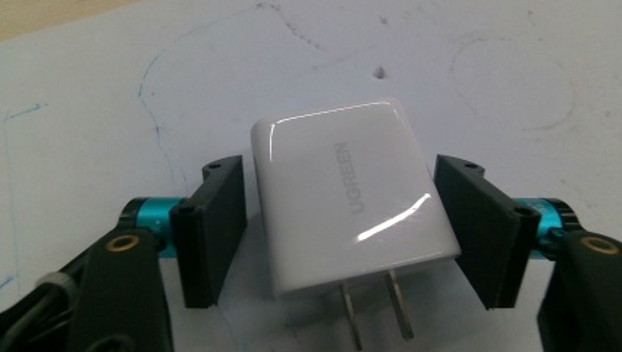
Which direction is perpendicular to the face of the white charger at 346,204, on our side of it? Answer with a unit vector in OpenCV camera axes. x=0.00, y=-0.42, z=-0.91
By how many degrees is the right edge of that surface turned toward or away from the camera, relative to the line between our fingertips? 0°.
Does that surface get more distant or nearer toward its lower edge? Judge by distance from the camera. Nearer.
